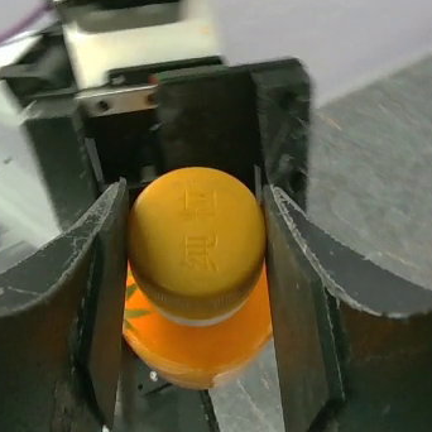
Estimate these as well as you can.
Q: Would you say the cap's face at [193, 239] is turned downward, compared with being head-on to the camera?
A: No.
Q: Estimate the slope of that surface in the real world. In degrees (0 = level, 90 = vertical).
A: 30°.
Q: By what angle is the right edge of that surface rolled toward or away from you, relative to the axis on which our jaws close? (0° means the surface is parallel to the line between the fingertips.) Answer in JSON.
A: {"direction": "none", "degrees": 0}
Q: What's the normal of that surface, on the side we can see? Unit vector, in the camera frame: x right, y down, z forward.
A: (0.01, -0.28, -0.96)
